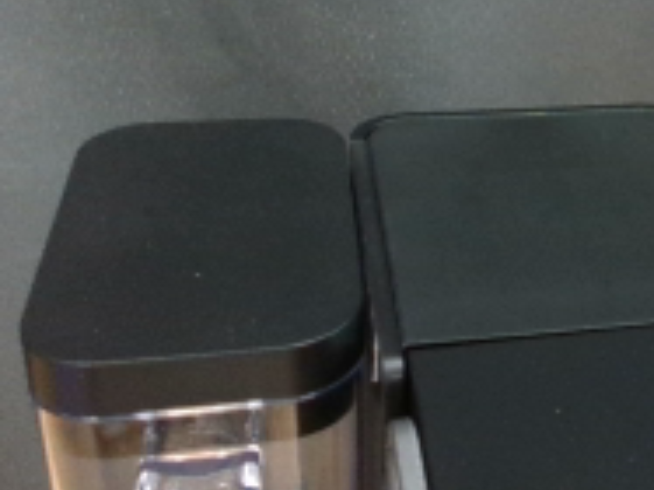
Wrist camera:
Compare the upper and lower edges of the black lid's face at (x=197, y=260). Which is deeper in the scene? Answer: The upper edge
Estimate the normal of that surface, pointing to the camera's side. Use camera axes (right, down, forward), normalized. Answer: [-0.04, -0.84, -0.54]
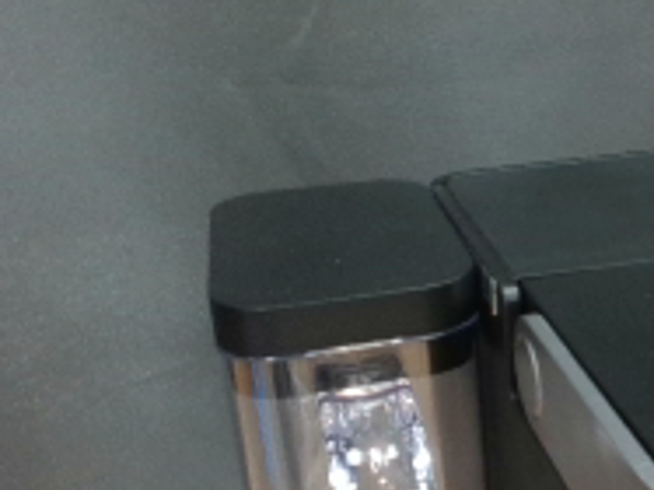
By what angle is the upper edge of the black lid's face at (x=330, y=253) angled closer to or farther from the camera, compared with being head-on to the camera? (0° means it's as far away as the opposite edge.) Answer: 71° farther from the camera
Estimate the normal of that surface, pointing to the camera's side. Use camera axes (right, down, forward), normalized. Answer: [-0.12, -0.94, -0.32]
